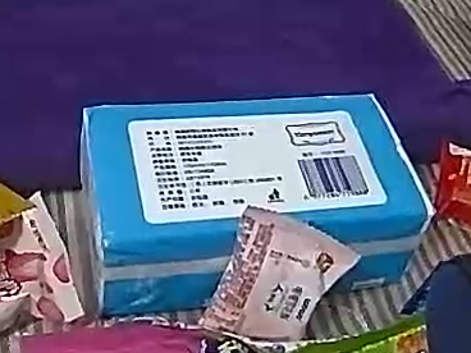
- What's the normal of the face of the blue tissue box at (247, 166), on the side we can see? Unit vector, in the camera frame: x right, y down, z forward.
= x=0.16, y=-0.67, z=-0.72
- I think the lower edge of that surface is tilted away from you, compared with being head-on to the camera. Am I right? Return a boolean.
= False
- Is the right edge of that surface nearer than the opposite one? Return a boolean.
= False
